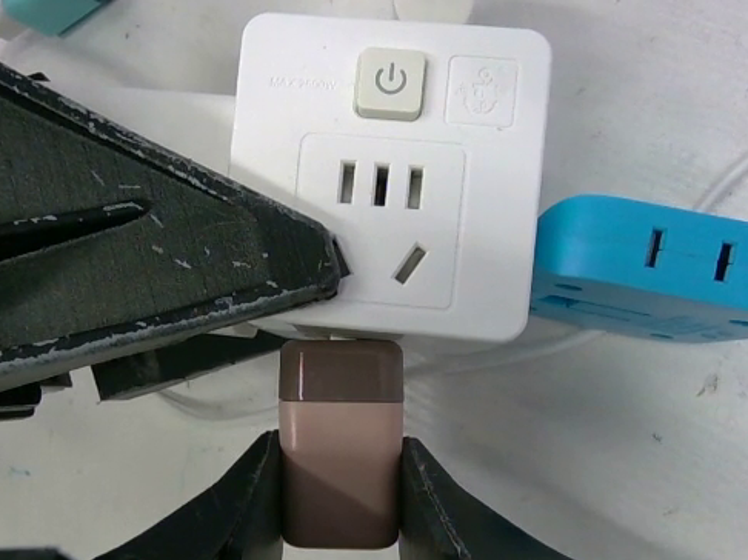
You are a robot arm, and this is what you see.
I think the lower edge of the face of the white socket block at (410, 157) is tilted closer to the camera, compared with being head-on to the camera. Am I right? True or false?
True
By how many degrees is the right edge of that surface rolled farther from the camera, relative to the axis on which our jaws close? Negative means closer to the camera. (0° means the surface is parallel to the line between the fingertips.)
-1
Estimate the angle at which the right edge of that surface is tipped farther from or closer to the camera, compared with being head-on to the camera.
5 degrees farther
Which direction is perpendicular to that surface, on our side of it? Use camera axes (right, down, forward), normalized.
x=0.03, y=-0.14, z=-0.99
